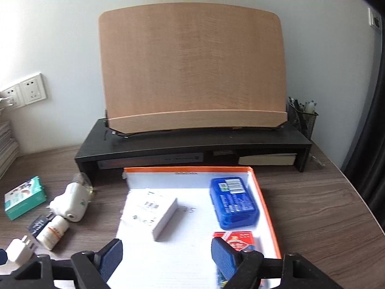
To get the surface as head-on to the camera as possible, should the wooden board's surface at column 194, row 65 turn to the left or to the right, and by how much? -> Turn it 8° to the left.
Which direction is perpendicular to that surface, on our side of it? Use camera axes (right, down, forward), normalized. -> x=0.11, y=0.25, z=-0.96
